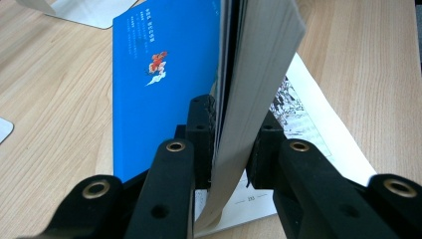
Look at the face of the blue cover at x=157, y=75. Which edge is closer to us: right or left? The right edge
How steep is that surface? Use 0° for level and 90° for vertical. 14°
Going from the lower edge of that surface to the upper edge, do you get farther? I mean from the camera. Yes
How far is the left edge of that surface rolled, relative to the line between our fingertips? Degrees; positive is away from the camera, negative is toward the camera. 19
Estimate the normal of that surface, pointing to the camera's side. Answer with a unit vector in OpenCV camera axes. (-0.33, -0.43, -0.84)
